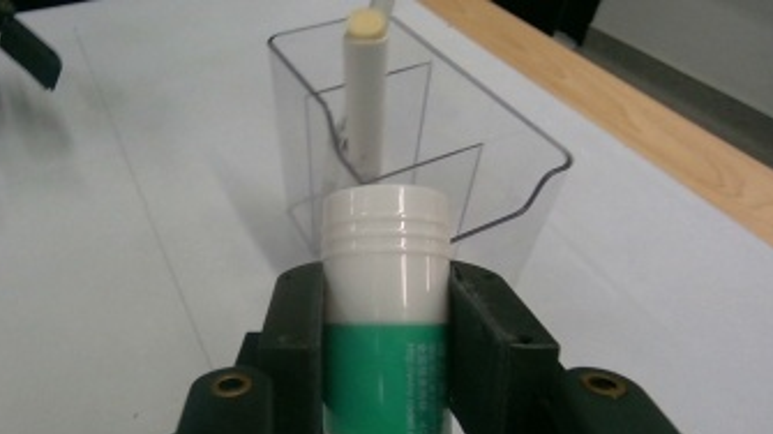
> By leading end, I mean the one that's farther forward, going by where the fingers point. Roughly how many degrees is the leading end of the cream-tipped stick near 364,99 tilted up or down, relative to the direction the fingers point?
Down by 45°
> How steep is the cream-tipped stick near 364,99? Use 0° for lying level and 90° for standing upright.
79°
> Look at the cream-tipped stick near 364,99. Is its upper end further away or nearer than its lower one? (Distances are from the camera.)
Nearer
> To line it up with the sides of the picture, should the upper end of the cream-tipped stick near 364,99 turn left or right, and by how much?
0°
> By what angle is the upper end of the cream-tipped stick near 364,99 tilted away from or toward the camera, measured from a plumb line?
Toward the camera by 11°
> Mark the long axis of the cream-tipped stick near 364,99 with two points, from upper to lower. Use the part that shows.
365,8 and 364,181
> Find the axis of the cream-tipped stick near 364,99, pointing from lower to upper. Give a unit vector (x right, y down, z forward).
(0.04, -0.57, -0.82)
